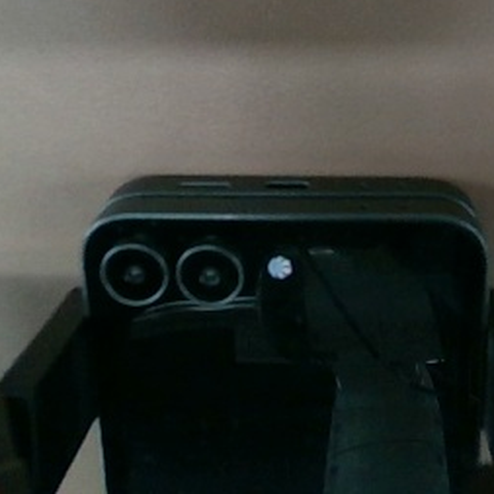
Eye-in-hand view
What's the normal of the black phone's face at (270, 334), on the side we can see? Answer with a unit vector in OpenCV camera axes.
(-0.13, 0.45, -0.88)
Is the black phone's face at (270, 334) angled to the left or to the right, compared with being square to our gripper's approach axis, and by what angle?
1 deg to the left.
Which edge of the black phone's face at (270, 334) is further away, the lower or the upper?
The lower edge.
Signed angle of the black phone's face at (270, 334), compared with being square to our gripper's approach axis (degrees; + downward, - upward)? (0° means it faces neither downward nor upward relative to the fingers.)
6
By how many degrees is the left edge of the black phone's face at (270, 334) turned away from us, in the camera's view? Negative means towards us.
7
